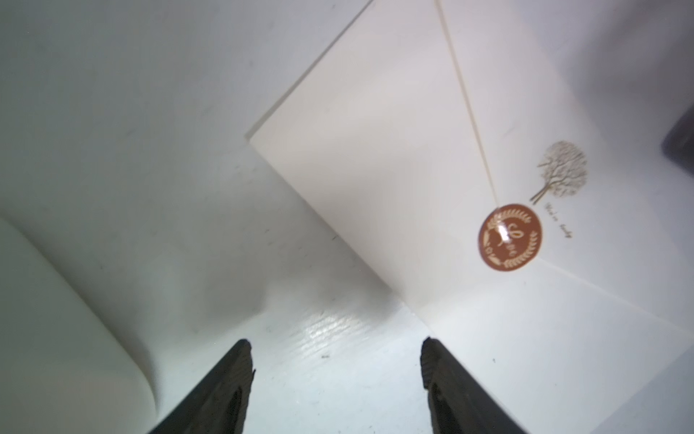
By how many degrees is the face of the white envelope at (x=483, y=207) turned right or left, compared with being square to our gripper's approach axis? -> 2° right
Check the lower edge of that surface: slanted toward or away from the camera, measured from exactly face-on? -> away from the camera
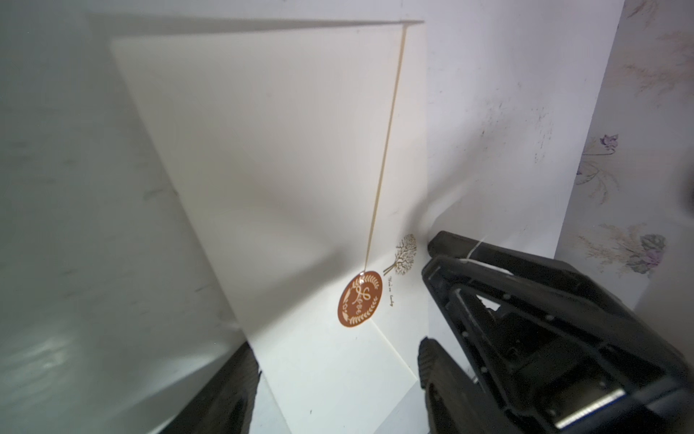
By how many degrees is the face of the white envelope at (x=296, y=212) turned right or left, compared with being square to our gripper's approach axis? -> 35° right
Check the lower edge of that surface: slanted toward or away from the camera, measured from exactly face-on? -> away from the camera
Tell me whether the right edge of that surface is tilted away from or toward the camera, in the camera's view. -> away from the camera
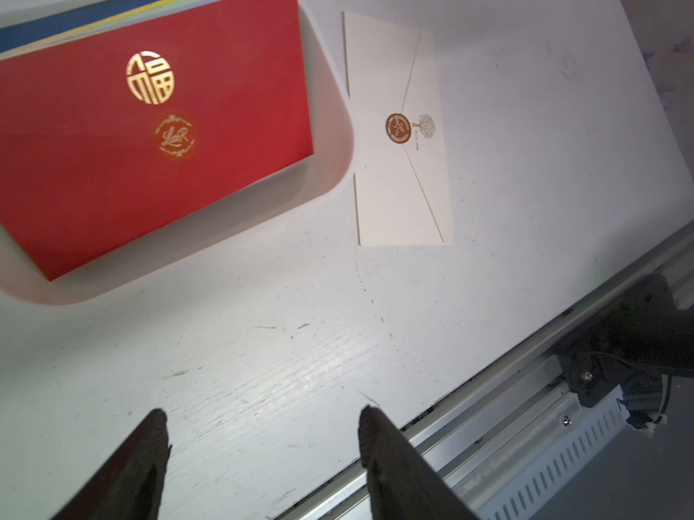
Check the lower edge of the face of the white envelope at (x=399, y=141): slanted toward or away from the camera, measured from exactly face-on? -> toward the camera
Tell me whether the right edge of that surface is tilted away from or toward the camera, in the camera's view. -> away from the camera
